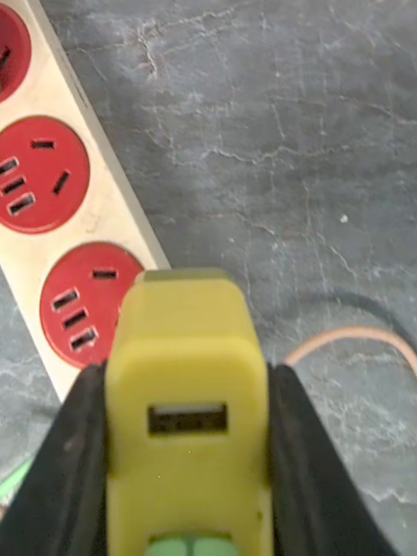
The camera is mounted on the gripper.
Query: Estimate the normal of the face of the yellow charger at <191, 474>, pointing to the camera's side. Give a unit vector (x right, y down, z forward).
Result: (0.02, 0.24, -0.97)
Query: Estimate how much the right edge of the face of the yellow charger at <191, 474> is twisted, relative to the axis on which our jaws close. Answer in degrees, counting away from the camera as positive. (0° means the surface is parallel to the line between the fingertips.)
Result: -1
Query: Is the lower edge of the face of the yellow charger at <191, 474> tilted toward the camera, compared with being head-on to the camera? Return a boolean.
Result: False
